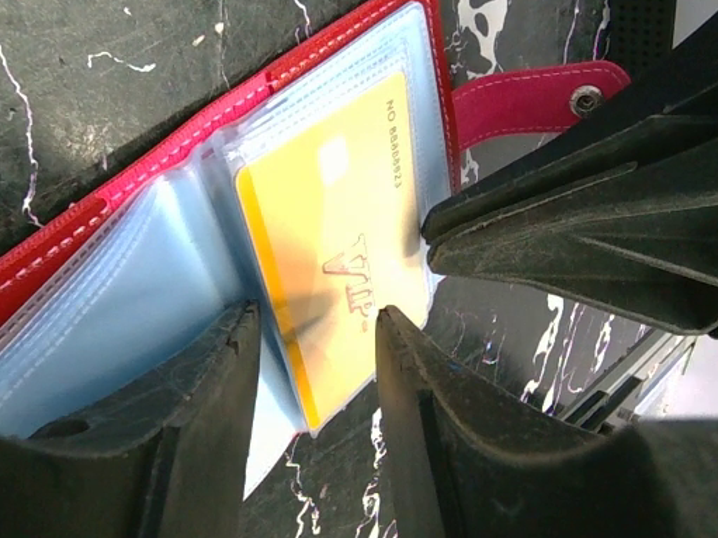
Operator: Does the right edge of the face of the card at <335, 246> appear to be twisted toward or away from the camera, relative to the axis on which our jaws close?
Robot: Away.
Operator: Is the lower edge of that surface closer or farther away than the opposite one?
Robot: Farther away.
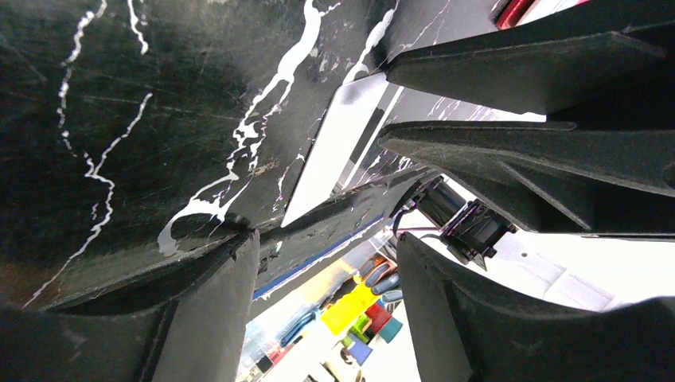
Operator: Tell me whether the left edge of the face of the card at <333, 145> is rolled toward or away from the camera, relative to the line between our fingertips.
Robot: Toward.
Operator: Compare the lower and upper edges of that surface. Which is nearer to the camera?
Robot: Upper.
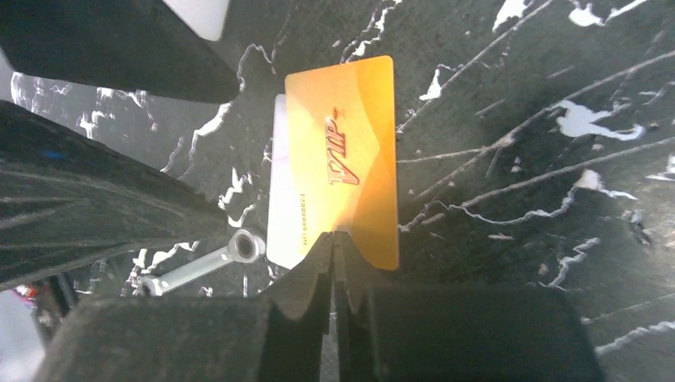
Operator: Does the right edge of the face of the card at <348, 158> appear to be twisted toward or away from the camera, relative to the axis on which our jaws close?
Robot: Toward.
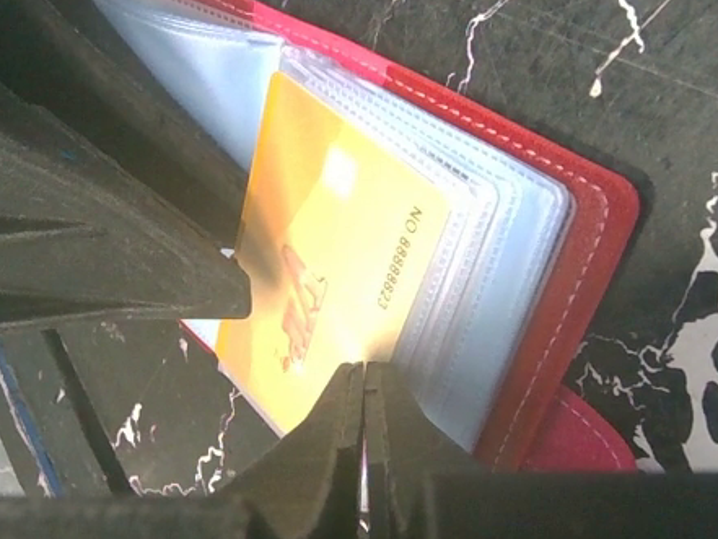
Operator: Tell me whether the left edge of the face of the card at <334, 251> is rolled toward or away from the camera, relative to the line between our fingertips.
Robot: Away.
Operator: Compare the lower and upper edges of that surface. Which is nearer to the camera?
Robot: Upper.
